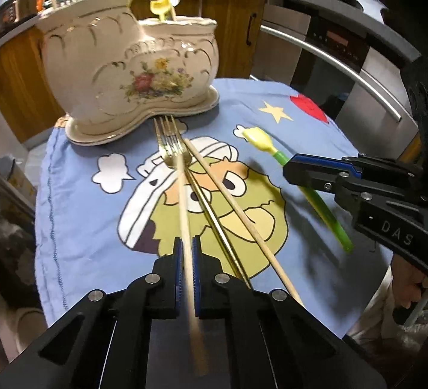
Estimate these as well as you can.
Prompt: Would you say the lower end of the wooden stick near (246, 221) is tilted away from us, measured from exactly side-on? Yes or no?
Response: no

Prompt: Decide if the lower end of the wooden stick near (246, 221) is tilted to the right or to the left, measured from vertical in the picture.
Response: to the right

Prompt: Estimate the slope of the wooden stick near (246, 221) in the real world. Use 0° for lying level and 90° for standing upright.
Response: 1 degree

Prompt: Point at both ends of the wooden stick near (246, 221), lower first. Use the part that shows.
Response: (302, 307) and (183, 138)

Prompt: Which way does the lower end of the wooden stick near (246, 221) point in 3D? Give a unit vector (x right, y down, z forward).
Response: x=0.54, y=0.76, z=-0.37

